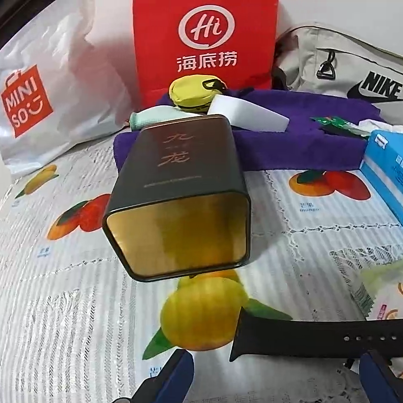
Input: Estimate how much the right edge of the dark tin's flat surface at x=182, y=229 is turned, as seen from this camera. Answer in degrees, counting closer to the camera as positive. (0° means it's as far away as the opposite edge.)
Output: -1
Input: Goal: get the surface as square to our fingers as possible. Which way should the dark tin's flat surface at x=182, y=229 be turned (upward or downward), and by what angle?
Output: Turn it up by 44°.
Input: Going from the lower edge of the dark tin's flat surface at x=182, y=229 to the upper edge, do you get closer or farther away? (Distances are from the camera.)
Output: Closer.
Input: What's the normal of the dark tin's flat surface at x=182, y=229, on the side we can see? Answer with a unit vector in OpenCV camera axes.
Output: [0.05, 0.61, -0.79]
